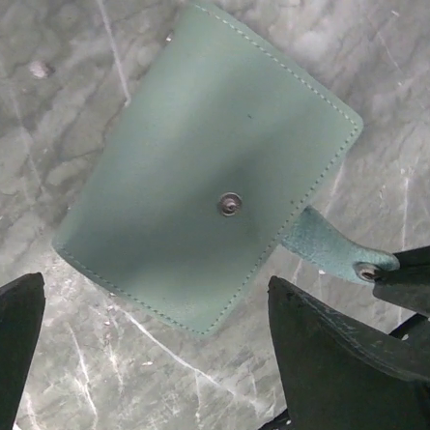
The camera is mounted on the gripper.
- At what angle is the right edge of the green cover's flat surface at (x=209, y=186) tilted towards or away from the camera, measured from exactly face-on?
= away from the camera by 6 degrees
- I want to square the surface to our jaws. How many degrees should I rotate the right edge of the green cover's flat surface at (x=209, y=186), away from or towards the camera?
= turn it towards the camera by 1 degree
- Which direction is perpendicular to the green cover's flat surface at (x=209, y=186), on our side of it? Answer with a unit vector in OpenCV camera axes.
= [0.12, 0.14, -0.98]
